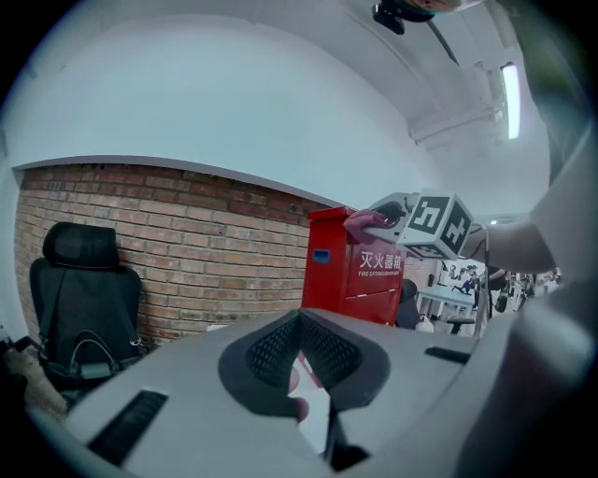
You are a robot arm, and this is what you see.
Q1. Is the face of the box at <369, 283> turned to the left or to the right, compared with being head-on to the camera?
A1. right

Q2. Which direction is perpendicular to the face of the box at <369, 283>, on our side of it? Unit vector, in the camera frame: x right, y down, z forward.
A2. x=0.41, y=0.00, z=-0.91

